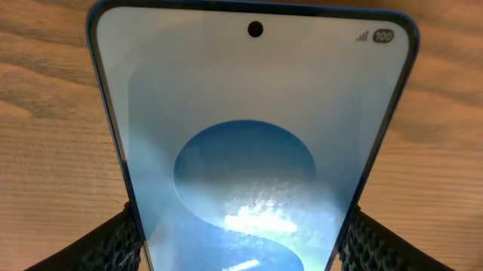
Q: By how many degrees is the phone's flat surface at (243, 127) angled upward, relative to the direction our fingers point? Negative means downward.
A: -2
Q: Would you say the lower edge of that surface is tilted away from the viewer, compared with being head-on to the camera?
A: yes
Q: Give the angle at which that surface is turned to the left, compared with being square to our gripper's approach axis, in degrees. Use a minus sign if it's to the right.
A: 1
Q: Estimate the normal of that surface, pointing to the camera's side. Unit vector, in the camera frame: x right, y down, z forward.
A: [-0.02, 0.47, -0.88]
